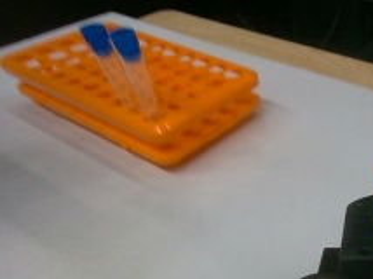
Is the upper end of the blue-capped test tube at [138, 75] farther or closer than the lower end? closer
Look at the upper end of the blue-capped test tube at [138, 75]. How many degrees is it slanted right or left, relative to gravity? right by 4°
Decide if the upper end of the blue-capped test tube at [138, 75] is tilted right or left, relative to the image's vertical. left
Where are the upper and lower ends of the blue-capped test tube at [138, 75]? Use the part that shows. [121, 29] and [153, 117]
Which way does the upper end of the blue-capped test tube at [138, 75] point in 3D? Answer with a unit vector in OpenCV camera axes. (-0.17, -0.74, -0.65)
